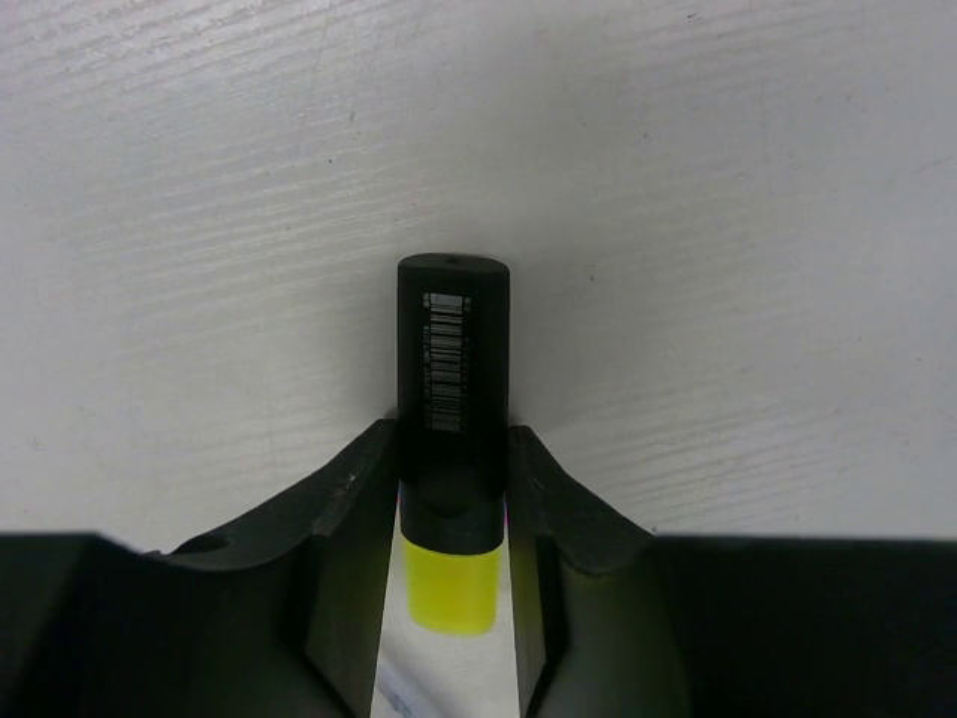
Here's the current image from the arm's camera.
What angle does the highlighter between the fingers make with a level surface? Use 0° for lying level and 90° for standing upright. 4 degrees
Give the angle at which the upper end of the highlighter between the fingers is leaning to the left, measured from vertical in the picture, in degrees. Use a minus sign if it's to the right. 1
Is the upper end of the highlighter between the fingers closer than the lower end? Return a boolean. true
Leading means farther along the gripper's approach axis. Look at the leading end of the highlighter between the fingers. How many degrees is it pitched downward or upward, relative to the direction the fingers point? up by 64 degrees
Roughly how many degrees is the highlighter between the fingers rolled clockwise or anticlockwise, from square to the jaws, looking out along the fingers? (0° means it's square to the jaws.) 0 degrees
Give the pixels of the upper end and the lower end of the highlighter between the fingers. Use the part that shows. column 449, row 254 and column 454, row 635
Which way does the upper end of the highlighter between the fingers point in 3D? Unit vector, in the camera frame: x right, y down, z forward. [0.01, -0.92, -0.40]
